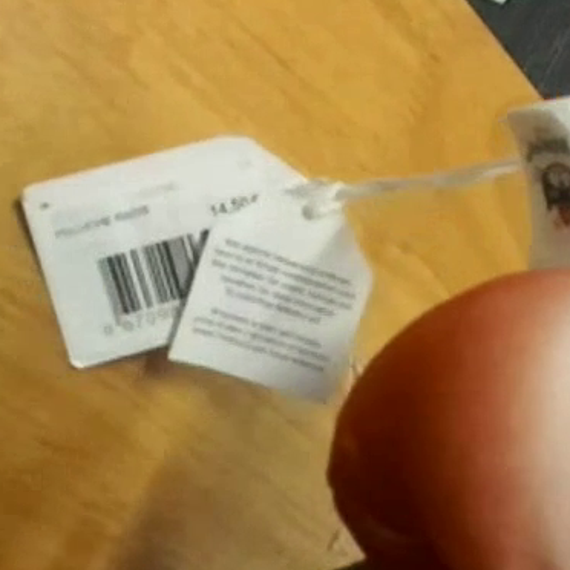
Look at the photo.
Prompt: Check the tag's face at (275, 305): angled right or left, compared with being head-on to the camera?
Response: Right.

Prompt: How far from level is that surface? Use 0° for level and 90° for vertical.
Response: 1°.

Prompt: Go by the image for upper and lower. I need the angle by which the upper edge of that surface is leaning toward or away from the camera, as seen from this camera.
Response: 0°.

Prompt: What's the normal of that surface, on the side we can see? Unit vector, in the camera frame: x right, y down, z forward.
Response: [0.61, -0.01, -0.80]

